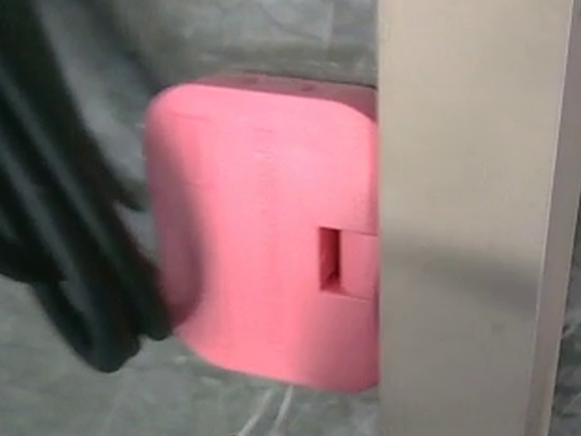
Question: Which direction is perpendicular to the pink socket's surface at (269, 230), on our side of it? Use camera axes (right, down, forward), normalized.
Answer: x=-0.40, y=0.33, z=-0.85

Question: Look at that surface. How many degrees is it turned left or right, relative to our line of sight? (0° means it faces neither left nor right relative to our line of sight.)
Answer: left by 27°

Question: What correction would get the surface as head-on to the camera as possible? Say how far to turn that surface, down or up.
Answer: turn it up by 22°

